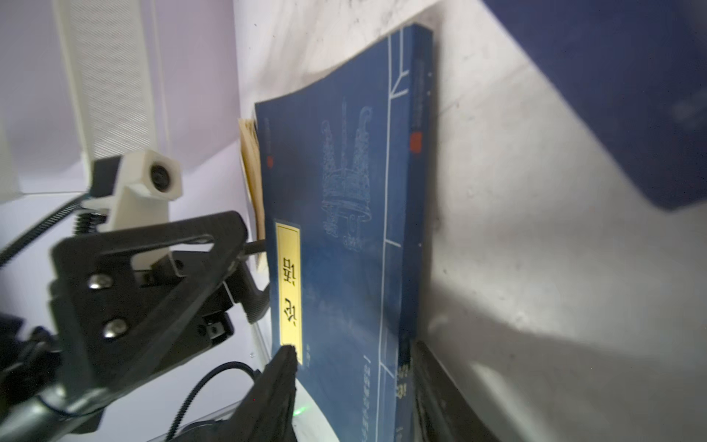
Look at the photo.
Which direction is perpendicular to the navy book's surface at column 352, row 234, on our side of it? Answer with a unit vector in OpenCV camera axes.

[-0.76, 0.13, -0.64]

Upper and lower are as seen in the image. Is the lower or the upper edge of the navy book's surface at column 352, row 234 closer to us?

The upper edge

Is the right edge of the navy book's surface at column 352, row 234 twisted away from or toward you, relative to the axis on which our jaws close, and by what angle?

Toward me by 51 degrees

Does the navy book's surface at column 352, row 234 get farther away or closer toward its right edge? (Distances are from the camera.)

Closer

